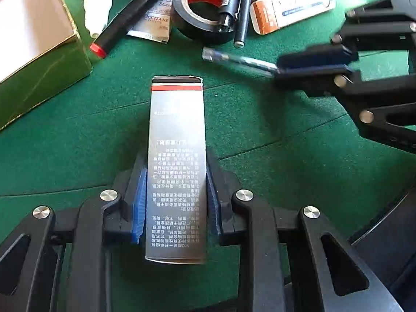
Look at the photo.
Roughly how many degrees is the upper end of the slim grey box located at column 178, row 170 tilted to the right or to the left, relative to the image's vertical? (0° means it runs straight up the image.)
0 degrees
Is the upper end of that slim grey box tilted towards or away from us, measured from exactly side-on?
away from us
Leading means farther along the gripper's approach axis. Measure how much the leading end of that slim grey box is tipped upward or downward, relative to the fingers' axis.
upward by 47 degrees
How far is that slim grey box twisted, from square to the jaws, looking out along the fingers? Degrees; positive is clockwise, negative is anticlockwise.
1
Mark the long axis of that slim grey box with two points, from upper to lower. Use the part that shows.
column 178, row 75 and column 177, row 264
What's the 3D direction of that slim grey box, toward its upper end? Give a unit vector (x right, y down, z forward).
[-0.04, -0.97, 0.24]
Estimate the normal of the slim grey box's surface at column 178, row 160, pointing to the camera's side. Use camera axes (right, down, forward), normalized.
[0.04, -0.26, -0.96]
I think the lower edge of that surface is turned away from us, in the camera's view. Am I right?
no
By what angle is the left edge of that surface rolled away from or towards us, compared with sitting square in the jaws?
away from us by 6 degrees
